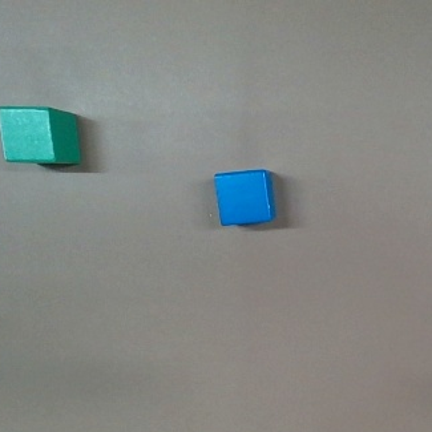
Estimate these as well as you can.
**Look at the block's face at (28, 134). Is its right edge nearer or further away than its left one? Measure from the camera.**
Nearer.

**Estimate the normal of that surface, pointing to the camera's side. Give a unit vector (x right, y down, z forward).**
(-0.21, 0.04, -0.98)

